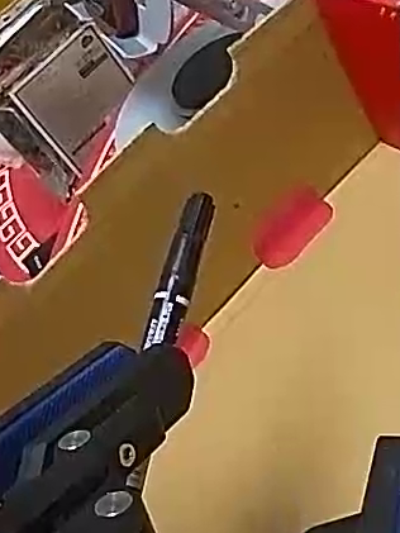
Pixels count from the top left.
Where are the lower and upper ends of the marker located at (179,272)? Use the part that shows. (155,353) and (204,192)
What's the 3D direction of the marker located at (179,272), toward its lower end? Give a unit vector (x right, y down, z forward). x=-0.26, y=0.87, z=-0.42
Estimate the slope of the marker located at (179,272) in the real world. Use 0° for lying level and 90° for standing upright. 6°
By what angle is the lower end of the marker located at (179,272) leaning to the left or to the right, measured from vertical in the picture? left by 17°
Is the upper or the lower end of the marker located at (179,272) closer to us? lower
